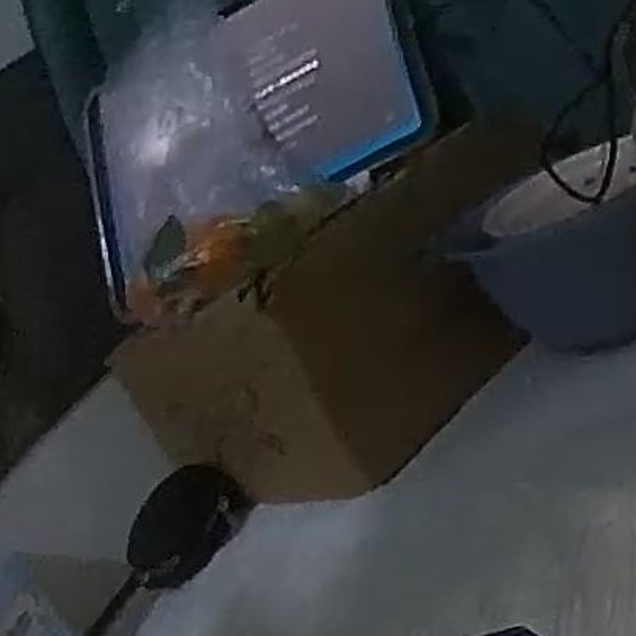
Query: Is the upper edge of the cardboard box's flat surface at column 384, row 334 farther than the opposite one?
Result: Yes.
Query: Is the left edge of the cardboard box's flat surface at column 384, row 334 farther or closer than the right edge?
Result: Closer.
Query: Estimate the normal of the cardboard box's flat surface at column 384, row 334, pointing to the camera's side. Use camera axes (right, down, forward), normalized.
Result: [0.51, -0.13, -0.85]
